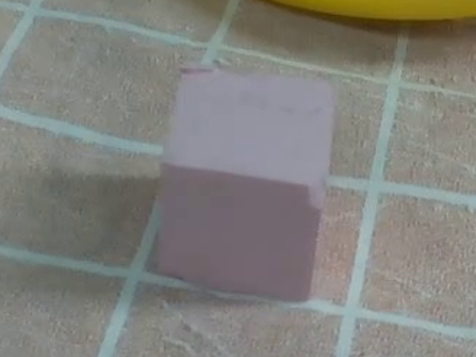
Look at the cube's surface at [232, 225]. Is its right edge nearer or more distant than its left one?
nearer
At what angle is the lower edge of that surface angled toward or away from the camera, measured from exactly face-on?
away by 43 deg
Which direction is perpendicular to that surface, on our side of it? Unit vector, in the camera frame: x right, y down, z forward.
x=-0.18, y=0.65, z=-0.74
